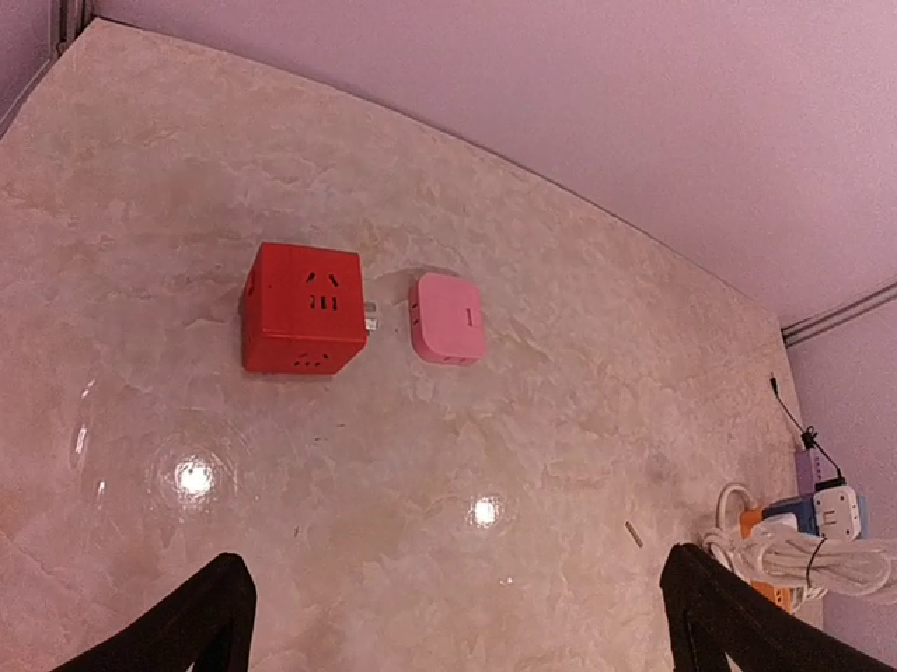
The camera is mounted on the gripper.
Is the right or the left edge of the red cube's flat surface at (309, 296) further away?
Right

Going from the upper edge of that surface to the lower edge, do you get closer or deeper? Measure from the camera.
Closer

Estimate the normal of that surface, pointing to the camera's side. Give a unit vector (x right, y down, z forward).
[0.51, -0.36, -0.78]

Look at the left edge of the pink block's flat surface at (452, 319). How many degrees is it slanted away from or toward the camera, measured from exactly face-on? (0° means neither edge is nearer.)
34 degrees toward

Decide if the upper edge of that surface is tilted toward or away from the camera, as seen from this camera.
Away

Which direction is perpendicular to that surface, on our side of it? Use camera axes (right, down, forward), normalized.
[0.51, -0.35, -0.79]

